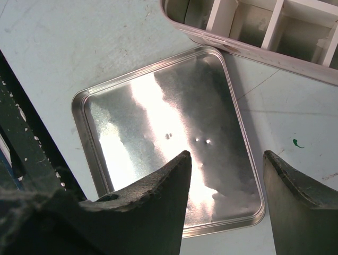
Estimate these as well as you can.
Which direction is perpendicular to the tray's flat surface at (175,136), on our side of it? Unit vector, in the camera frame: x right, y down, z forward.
(-0.43, 0.10, -0.90)
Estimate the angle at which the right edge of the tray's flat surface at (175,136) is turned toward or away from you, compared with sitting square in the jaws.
11 deg toward
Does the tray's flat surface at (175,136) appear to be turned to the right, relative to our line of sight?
No
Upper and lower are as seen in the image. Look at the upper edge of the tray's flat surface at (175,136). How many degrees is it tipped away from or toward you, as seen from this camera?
9 deg toward
